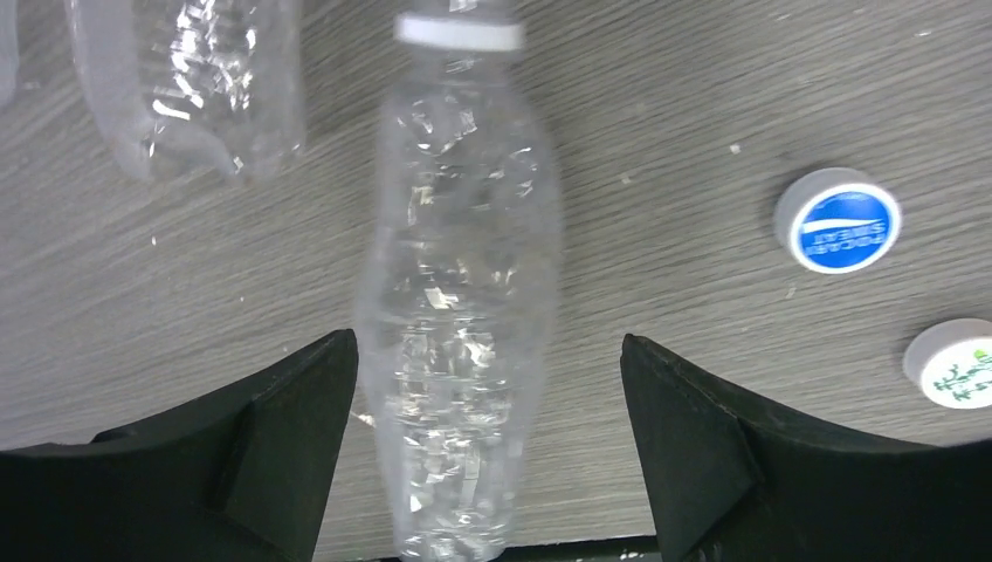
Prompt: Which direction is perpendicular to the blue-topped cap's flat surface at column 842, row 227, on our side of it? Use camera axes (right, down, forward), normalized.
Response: [-0.22, 0.44, -0.87]

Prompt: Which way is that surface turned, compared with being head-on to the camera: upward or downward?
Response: Downward.

